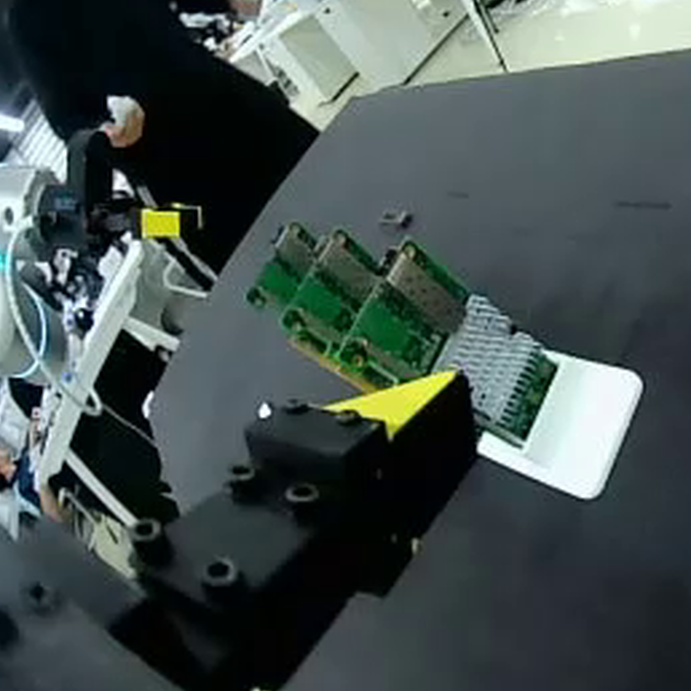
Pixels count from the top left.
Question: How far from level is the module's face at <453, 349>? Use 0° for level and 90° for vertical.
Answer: 88°

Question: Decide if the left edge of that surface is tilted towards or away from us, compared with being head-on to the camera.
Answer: towards

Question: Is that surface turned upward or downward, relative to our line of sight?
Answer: down

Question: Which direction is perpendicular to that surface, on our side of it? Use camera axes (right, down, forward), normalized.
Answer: (0.35, 0.29, -0.89)

